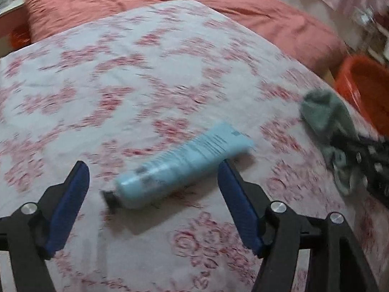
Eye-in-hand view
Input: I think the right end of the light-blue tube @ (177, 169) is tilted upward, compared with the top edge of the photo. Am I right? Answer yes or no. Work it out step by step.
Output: Ends: right (245, 128); left (106, 205)
Result: yes
